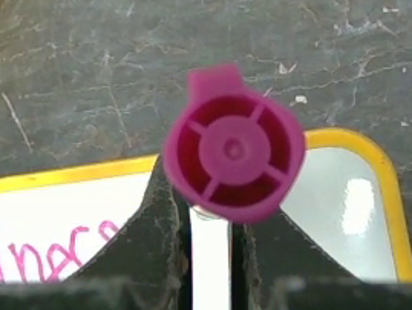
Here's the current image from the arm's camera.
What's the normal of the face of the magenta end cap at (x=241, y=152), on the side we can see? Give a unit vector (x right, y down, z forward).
[-0.15, 0.08, -0.99]
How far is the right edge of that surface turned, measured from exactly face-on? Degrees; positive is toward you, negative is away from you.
5
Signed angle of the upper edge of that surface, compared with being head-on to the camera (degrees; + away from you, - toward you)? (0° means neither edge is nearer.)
-5
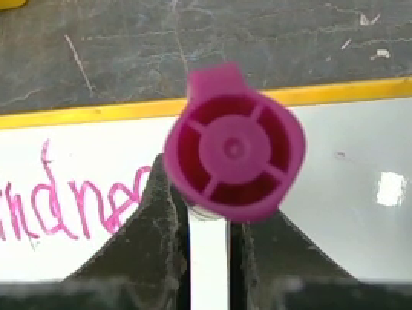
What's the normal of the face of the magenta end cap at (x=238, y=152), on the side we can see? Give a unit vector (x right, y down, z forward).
[-0.06, 0.20, -0.98]
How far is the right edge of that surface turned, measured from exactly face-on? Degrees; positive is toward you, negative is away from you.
1
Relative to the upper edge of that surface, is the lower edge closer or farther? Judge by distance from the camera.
Farther.
